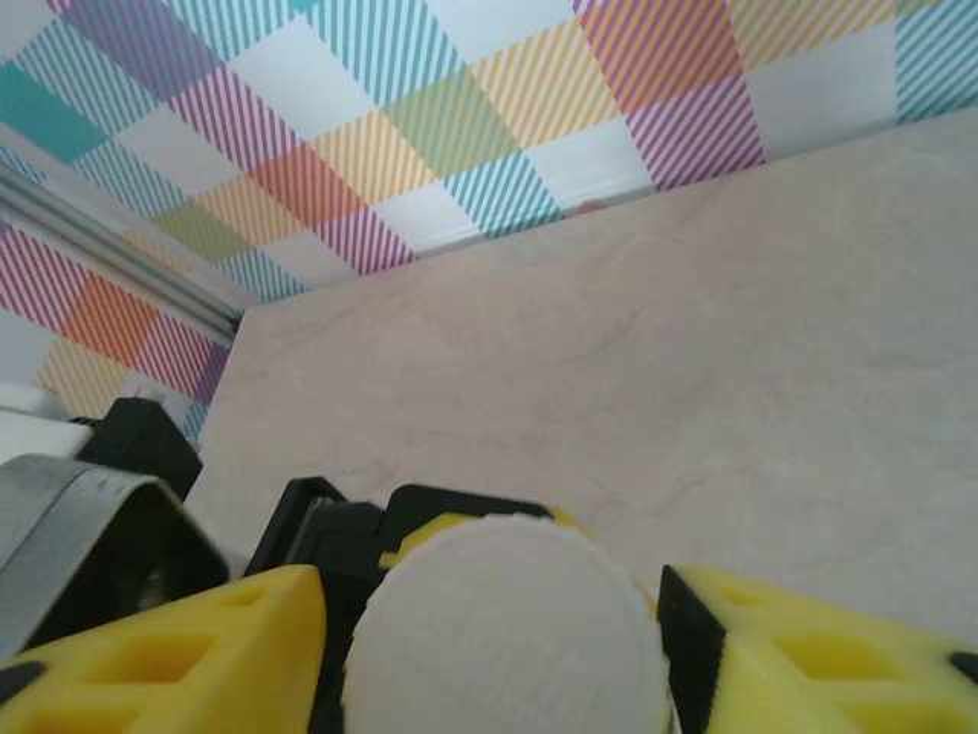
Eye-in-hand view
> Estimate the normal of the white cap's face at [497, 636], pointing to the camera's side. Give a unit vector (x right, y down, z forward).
(-0.17, -0.64, -0.75)
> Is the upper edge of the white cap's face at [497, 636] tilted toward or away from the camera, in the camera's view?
away
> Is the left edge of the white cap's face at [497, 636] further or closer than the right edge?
further
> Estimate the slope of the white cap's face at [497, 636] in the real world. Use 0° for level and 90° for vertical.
23°
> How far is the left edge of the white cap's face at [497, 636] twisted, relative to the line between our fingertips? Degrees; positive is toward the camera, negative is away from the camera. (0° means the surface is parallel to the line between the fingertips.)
-9
